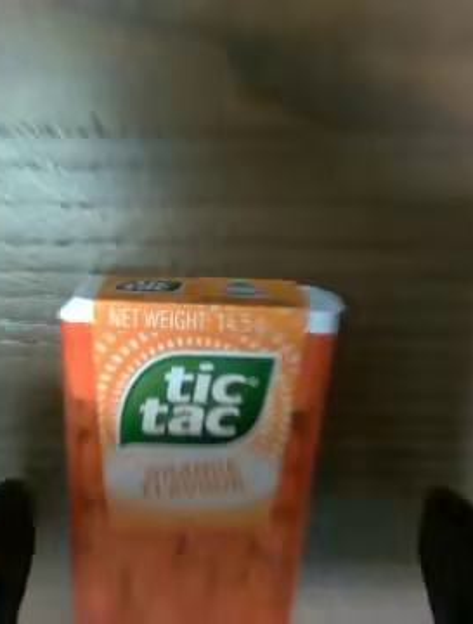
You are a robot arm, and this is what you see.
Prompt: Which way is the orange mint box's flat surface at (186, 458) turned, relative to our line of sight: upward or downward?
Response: Down

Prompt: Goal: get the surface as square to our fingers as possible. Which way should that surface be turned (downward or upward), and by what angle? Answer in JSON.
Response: {"turn": "down", "degrees": 12}

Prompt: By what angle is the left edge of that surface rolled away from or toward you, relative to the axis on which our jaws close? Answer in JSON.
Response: {"direction": "toward", "degrees": 6}

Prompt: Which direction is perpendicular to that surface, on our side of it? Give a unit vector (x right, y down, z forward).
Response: (0.08, 0.26, -0.96)

